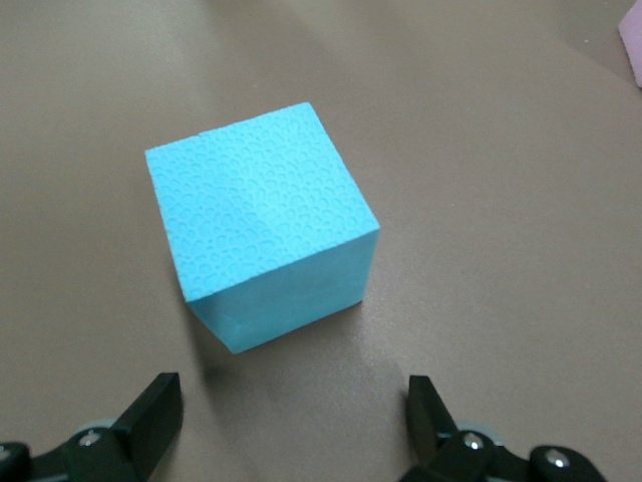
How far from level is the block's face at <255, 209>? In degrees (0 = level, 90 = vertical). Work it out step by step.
Normal (right, down, forward): [0.01, -0.46, -0.89]
Up: [0.01, -0.47, -0.88]
Result: 0 deg
